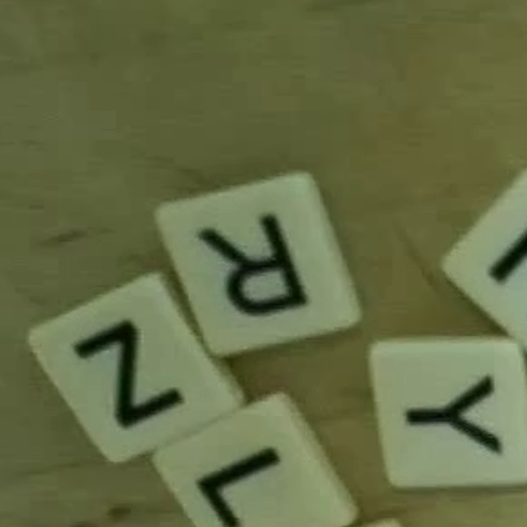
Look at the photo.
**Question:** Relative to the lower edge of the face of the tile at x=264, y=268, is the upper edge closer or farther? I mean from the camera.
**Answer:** Closer.

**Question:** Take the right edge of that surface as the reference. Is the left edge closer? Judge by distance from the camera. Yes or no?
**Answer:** No.

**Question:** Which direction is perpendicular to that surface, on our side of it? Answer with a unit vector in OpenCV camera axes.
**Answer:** (-0.38, 0.20, -0.90)

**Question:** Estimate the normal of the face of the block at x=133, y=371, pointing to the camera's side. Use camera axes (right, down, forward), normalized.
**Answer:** (-0.37, 0.20, -0.91)

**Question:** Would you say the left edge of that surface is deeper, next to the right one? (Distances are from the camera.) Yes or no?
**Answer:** Yes.

